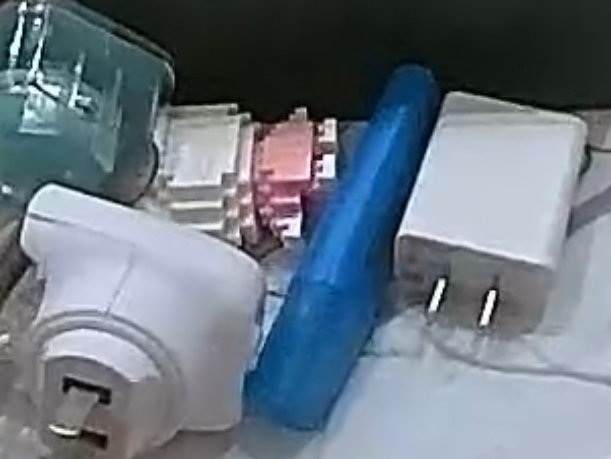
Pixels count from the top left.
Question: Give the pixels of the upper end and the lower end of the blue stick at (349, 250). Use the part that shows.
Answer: (418, 65) and (278, 432)

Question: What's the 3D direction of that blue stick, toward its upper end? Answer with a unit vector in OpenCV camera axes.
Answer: (0.33, -0.82, 0.47)

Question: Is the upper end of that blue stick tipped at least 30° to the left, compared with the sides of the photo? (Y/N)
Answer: N

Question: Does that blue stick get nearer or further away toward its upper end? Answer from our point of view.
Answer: further away

